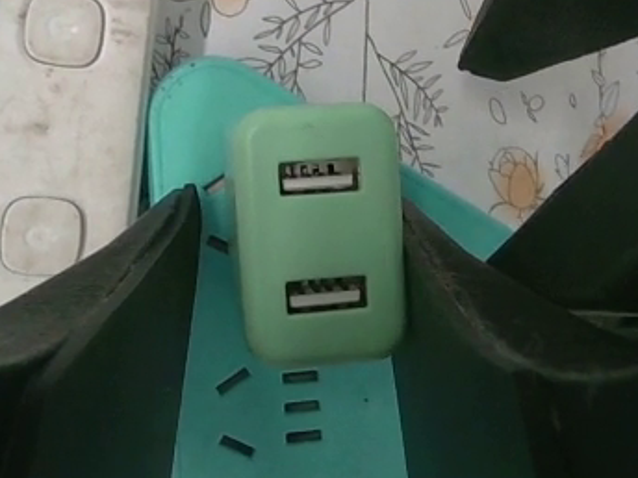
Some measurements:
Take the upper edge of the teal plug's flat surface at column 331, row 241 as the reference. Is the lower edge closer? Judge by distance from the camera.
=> Nope.
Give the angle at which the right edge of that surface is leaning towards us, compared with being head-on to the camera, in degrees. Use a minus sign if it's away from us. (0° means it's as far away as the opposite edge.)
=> -12
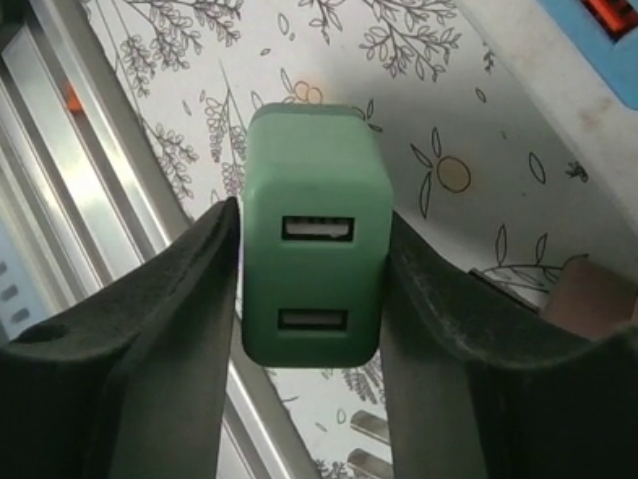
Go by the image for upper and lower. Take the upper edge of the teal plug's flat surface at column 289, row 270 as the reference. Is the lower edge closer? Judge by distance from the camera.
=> Nope.
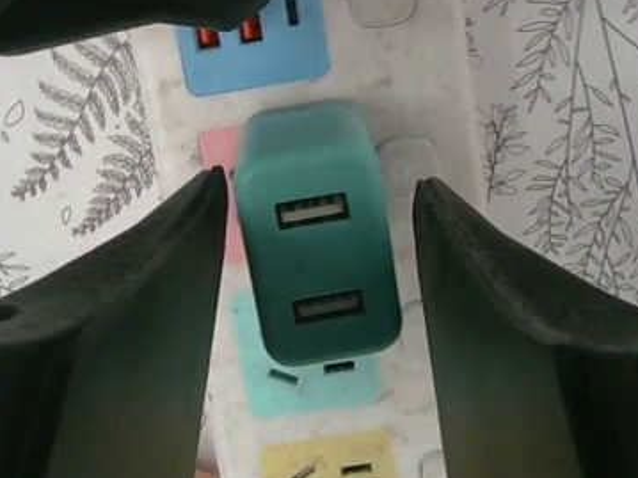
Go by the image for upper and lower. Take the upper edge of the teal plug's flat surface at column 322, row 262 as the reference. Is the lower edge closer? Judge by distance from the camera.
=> Nope.
